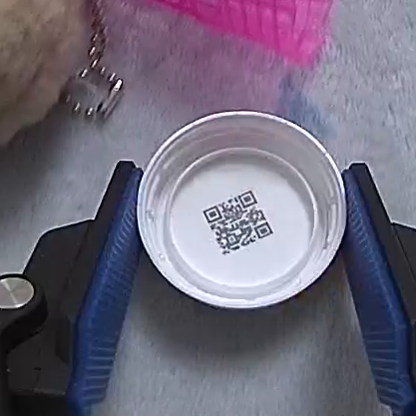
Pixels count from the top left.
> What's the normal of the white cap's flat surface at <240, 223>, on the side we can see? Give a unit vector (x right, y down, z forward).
[-0.04, -0.29, -0.96]
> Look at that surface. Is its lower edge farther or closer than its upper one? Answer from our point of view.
closer
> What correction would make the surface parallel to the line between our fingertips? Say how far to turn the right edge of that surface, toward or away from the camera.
0 degrees
